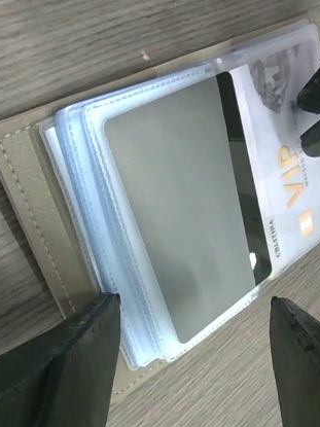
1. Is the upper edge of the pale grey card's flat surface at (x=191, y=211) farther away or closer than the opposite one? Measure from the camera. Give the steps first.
Normal (right, down, forward): x=0.57, y=0.13, z=-0.81
Result: Closer.
